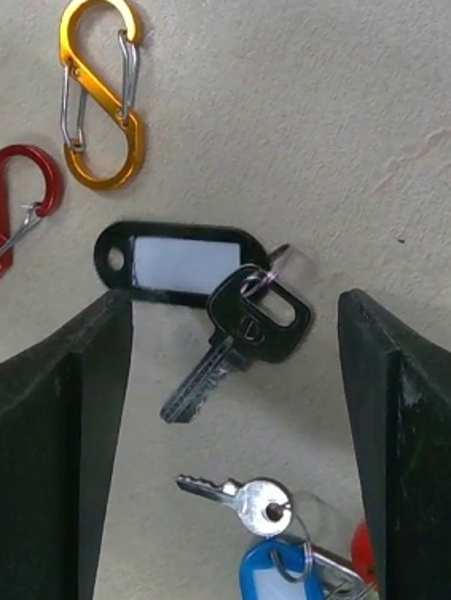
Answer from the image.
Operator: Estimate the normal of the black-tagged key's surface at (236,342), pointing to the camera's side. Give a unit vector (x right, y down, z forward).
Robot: (-0.33, 0.28, -0.90)
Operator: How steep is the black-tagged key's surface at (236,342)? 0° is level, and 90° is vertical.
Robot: 4 degrees
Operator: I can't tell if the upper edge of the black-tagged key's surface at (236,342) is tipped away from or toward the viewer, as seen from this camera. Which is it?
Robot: toward
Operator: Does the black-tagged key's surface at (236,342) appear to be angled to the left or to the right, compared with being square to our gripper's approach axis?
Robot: left
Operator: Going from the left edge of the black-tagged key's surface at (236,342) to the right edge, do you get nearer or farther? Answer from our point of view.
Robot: nearer
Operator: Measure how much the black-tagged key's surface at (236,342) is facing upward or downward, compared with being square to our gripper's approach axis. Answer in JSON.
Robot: {"direction": "up", "degrees": 40}
